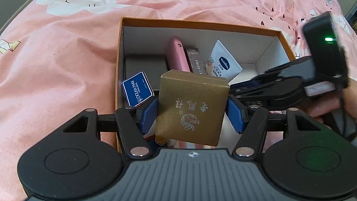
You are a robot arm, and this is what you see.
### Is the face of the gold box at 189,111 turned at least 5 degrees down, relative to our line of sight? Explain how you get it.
Normal (right, down, forward): x=-0.19, y=0.25, z=-0.95
Result: yep

